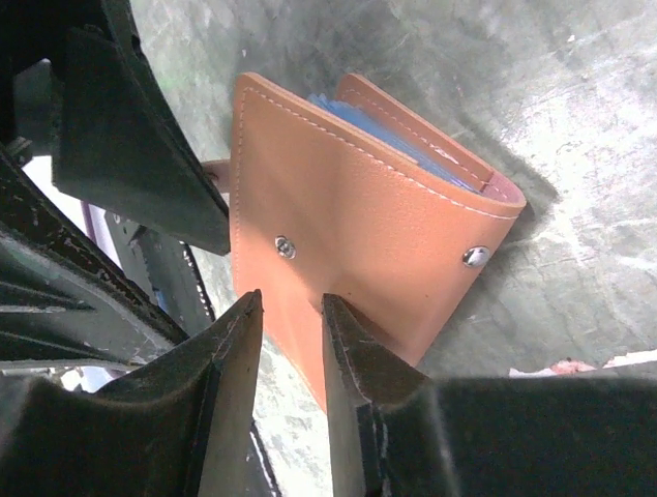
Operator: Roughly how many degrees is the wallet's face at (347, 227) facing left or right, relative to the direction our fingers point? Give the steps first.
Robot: Normal (right, down, forward): x=-0.59, y=0.47, z=-0.65
Fingers: x=-0.02, y=-0.77, z=0.64
Result: 39 degrees left
